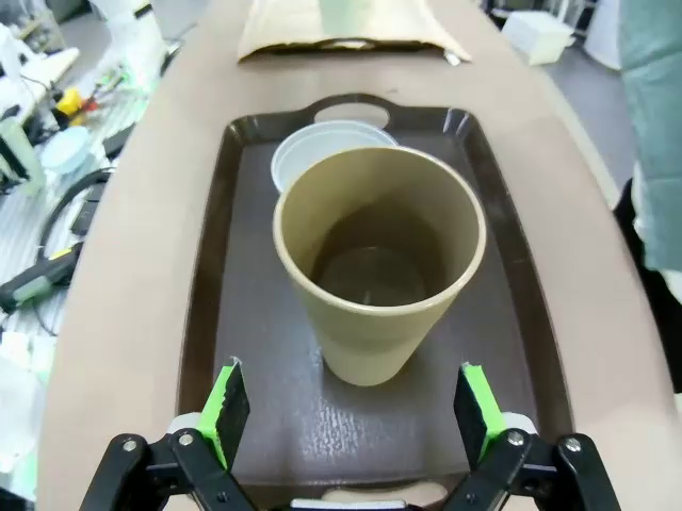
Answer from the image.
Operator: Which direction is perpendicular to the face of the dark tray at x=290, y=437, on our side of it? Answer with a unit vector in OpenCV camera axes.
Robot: x=-0.03, y=-0.54, z=-0.84
